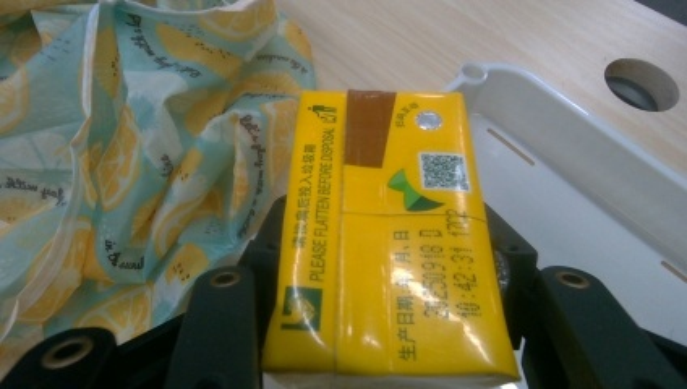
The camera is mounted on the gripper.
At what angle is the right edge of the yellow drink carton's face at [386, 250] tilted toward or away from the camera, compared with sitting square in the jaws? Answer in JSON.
{"direction": "toward", "degrees": 4}
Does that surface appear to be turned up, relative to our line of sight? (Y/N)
Y
